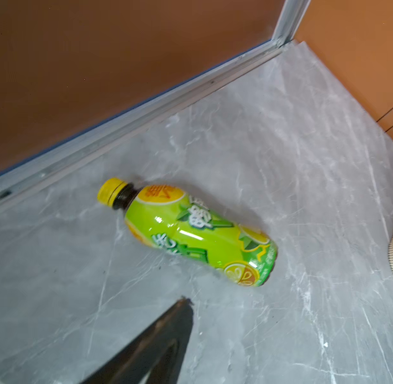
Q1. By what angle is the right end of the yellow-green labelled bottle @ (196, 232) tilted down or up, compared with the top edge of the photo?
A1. Down by 26 degrees

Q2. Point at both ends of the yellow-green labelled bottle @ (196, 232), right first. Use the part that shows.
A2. (272, 268) and (101, 186)

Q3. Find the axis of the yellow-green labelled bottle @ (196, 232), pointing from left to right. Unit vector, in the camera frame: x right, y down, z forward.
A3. (0.87, 0.48, -0.13)

